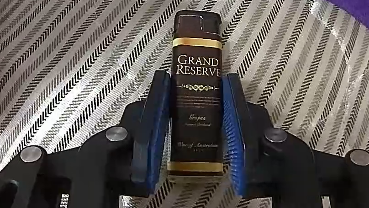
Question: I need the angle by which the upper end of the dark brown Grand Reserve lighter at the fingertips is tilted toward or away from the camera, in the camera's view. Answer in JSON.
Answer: {"direction": "away", "degrees": 18}

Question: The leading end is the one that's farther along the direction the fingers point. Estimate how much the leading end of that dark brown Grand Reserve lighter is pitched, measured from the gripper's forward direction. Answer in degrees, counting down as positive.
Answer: -42

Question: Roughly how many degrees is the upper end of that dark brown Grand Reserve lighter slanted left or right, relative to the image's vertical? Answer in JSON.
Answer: {"direction": "right", "degrees": 1}

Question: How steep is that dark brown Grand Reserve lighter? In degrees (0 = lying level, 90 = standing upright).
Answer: 2 degrees

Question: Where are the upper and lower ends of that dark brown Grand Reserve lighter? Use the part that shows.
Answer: 197,10 and 195,177

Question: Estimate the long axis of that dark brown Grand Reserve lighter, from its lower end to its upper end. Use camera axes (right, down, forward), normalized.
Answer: x=0.03, y=-0.97, z=0.24

